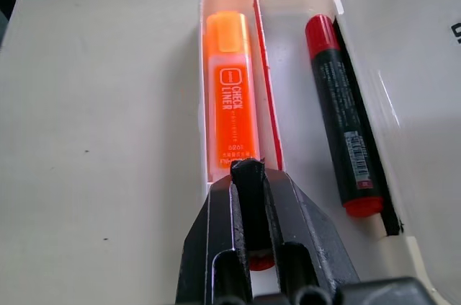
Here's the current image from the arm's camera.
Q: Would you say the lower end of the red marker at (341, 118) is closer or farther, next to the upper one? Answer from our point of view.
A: Closer.
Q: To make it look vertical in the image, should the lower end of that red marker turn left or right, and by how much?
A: Turn it 14 deg left.
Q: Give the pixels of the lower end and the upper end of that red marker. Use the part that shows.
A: (364, 217) and (315, 16)
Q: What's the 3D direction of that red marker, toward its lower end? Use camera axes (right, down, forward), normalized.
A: [0.03, 0.87, -0.48]
